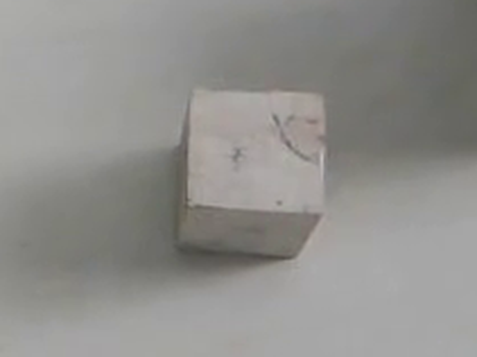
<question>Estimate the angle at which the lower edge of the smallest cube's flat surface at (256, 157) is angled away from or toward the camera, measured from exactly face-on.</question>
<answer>toward by 25°</answer>
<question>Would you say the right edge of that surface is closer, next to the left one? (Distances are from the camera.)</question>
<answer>no</answer>
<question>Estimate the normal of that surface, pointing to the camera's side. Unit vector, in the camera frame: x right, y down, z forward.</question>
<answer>(0.13, -0.39, -0.91)</answer>
